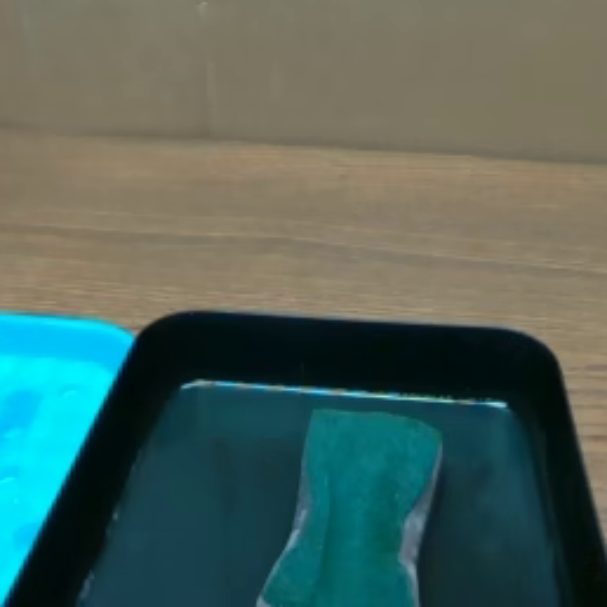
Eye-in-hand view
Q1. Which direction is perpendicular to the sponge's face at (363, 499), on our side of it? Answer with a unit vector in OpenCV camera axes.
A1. (-0.03, -0.81, -0.59)

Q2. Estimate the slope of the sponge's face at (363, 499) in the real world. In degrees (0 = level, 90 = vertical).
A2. 2°.

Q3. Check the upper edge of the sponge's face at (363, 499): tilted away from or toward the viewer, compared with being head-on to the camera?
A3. Away.

